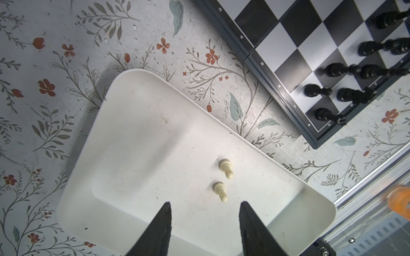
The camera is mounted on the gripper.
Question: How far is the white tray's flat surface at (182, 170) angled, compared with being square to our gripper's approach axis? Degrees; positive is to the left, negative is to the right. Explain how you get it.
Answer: Normal (right, down, forward): [0.05, 0.30, -0.95]
Fingers: [-0.01, -0.45, 0.89]
Result: -2

